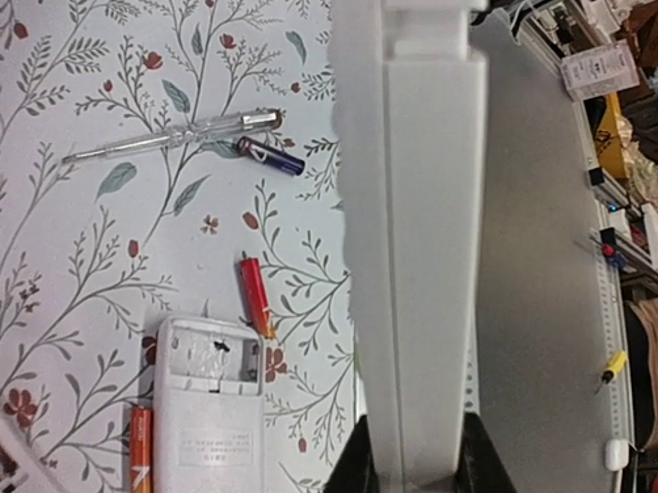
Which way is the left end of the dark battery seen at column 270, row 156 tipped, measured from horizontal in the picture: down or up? up
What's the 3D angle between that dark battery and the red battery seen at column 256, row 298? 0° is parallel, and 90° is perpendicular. 70 degrees
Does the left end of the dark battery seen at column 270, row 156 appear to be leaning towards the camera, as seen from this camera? yes
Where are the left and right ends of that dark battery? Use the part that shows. column 237, row 142 and column 303, row 170
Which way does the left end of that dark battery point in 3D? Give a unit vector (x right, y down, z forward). x=-0.80, y=-0.25, z=-0.55
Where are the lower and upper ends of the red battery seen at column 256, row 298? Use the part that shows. column 266, row 340 and column 247, row 257
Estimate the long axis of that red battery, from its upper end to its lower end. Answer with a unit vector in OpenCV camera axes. x=0.22, y=0.97, z=-0.13
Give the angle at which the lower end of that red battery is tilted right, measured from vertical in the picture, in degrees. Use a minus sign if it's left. 13
